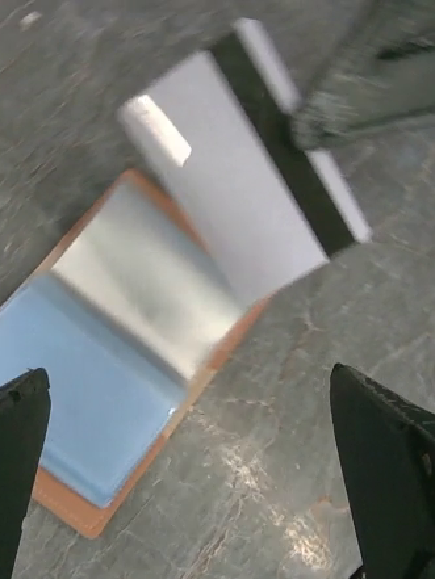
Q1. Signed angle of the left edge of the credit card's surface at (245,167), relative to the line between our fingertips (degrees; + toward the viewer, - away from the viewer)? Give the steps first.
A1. Normal (right, down, forward): x=0.12, y=0.13, z=-0.98
Line between the fingertips: x=1.00, y=0.00, z=0.04
Result: 4

